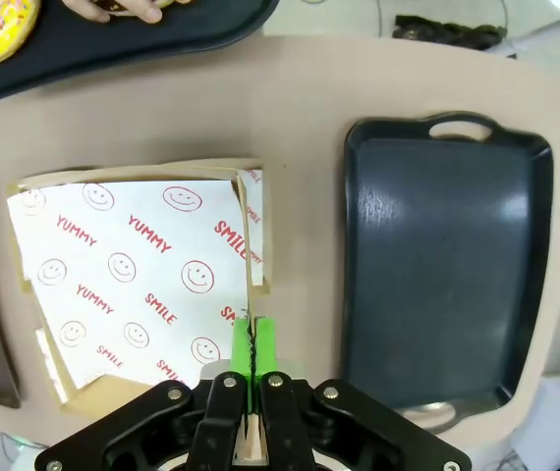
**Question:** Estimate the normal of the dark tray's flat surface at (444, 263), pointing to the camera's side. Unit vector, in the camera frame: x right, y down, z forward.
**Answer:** x=0.03, y=0.19, z=-0.98

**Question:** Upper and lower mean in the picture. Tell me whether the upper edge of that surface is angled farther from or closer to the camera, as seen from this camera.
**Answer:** Closer to the camera

